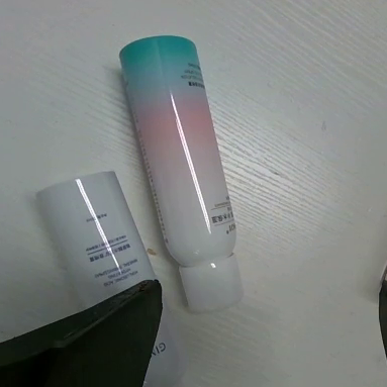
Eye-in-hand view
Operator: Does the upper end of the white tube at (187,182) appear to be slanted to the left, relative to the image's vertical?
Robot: Yes.
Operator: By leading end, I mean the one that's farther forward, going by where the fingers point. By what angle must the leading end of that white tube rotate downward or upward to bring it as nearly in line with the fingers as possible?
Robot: Turn it 50° down.
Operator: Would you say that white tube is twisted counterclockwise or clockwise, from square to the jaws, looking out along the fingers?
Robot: CCW.
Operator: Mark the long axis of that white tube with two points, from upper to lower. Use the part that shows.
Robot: (151,37) and (220,308)
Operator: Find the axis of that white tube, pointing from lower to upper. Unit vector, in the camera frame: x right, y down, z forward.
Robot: (-0.23, -0.97, -0.01)
